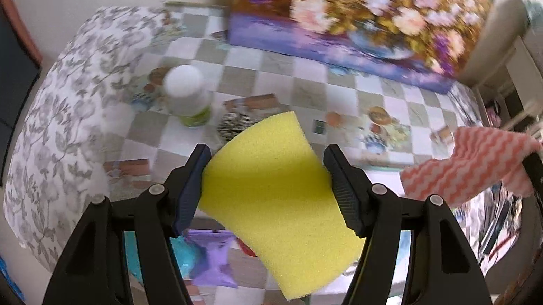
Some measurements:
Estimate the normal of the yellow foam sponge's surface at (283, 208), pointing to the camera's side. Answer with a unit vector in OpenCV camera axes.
[0.10, -0.16, -0.98]
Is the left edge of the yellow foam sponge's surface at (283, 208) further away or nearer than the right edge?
Nearer.
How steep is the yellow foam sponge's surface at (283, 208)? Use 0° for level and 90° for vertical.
7°.
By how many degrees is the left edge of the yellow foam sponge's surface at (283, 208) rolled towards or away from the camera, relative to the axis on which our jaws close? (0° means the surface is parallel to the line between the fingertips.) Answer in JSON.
{"direction": "towards", "degrees": 3}
